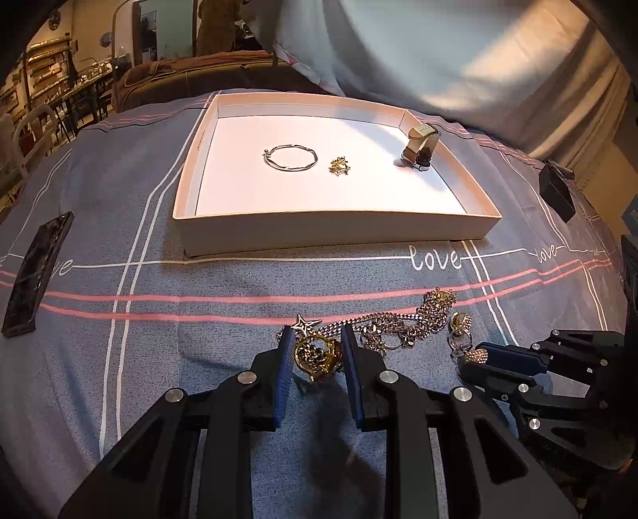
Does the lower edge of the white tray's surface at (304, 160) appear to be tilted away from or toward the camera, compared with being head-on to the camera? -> toward the camera
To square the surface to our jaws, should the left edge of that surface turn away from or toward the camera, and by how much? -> turn it 9° away from the camera
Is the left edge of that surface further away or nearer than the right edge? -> nearer
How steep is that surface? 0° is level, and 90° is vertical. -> 1°
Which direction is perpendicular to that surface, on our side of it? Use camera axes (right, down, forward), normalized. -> [0.17, -0.55, -0.82]
